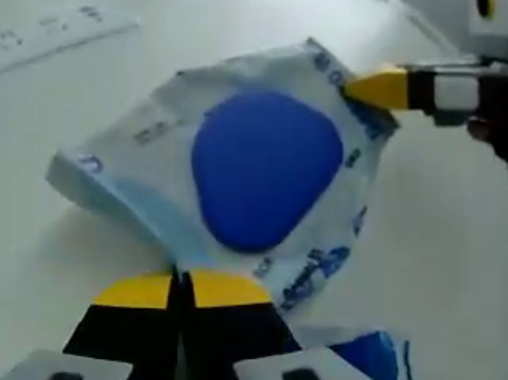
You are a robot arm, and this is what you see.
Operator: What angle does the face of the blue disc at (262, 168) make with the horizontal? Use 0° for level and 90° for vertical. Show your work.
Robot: Normal (right, down, forward): (0.50, -0.36, -0.79)
Up: (0.46, -0.54, -0.70)
Result: 12°
